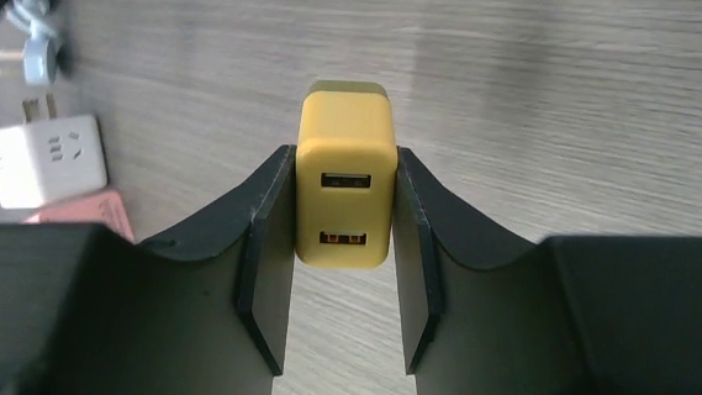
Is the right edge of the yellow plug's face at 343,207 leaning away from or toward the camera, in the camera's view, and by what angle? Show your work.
Normal (right, down, forward): [0.03, 0.51, -0.86]
Result: Away from the camera by 1°
